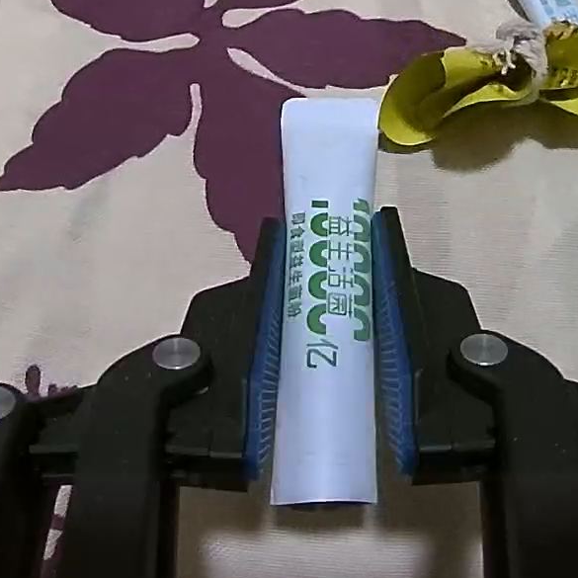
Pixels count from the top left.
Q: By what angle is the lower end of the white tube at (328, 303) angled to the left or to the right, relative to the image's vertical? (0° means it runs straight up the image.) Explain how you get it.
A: Ends: lower (325, 507); upper (331, 97)
Result: to the left by 1°
